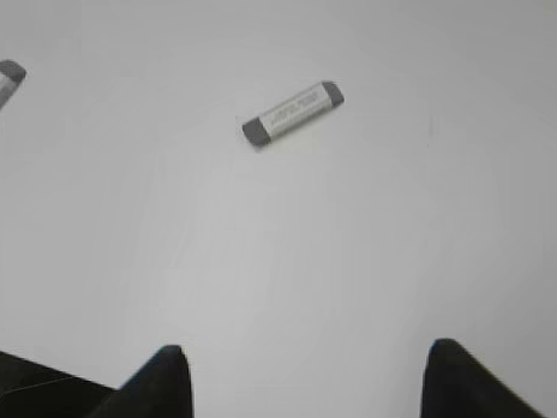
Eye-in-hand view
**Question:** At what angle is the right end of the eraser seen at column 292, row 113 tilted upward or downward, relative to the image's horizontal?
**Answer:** Up by 28 deg.

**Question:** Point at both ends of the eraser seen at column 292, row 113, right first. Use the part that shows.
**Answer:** column 339, row 88 and column 246, row 137

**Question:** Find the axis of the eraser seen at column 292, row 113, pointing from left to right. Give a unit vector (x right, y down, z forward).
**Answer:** (0.88, -0.47, 0.00)

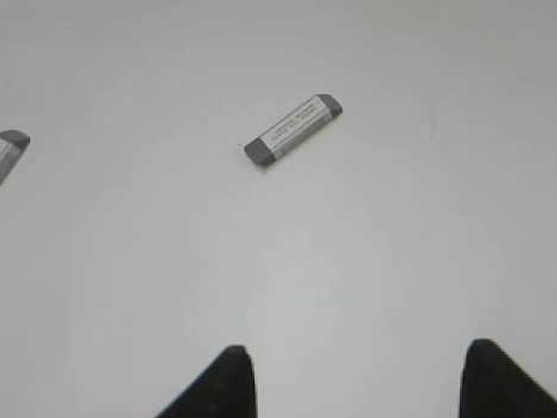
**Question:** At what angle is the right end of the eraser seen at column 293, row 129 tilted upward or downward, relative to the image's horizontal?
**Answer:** Up by 37 deg.

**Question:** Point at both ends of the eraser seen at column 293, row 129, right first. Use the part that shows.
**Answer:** column 335, row 97 and column 251, row 161

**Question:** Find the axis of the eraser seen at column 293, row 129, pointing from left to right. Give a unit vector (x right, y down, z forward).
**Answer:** (0.79, -0.61, 0.07)

